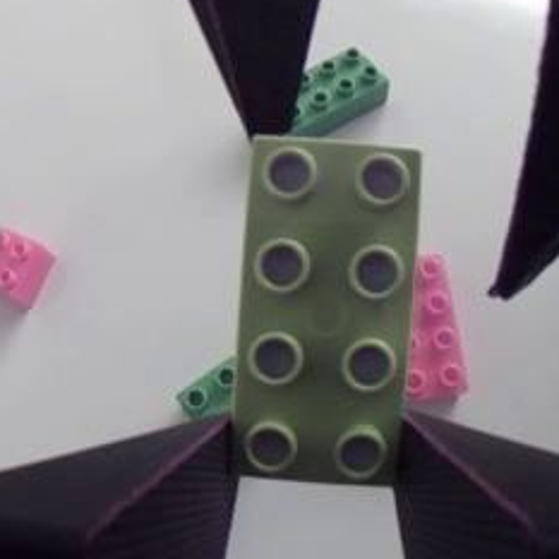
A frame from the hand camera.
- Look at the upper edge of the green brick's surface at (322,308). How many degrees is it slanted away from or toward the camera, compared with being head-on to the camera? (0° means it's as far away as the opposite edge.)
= Toward by 3°
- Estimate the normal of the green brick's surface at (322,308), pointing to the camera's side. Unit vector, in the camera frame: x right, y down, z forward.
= (-0.10, 0.00, -1.00)
